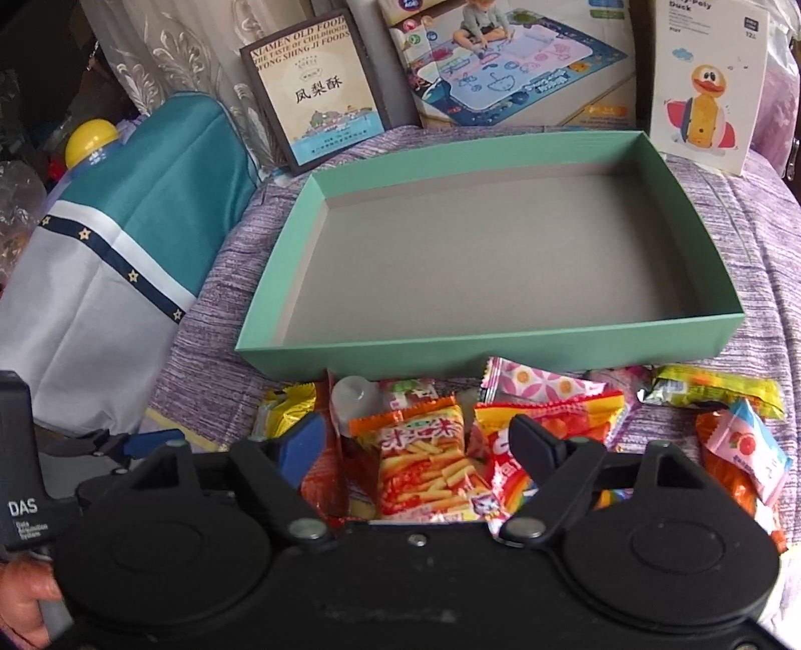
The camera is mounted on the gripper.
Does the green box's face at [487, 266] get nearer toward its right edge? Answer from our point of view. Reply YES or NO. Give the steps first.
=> Normal (right, down, forward): (-0.30, -0.53, -0.79)
Result: YES
